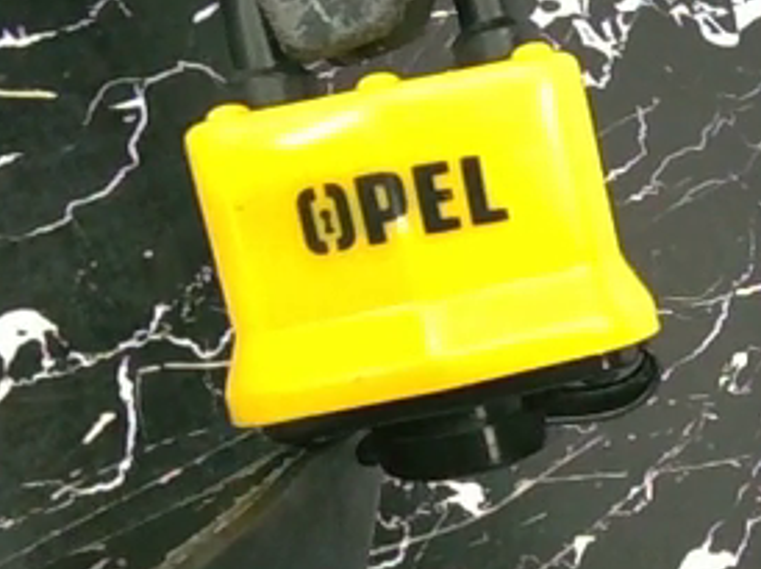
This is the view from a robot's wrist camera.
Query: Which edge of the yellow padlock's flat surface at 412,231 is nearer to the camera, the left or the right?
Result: the right edge
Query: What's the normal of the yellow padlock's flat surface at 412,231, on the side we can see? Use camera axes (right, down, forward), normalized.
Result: x=-0.19, y=0.03, z=-0.98
